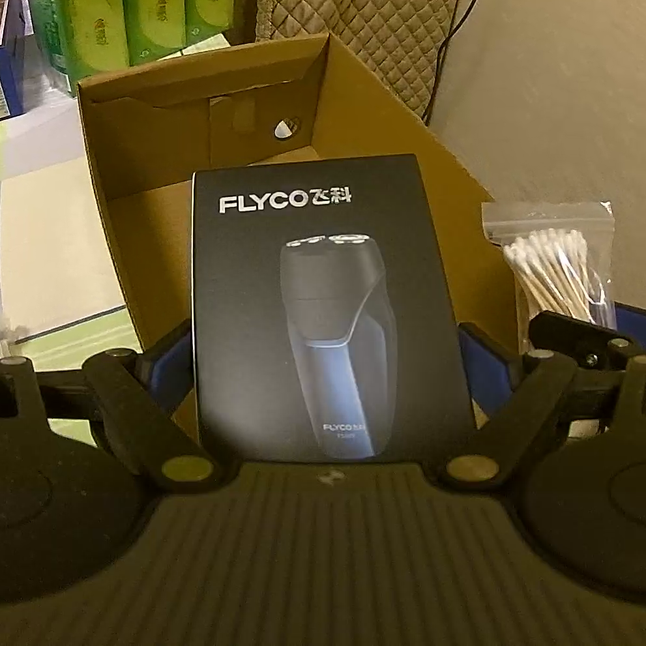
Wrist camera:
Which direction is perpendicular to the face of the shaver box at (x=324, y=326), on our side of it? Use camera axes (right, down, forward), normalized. [0.03, -0.28, -0.96]
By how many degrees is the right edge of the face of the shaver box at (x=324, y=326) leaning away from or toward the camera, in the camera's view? away by 2°
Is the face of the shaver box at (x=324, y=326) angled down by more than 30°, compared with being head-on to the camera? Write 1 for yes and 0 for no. 0
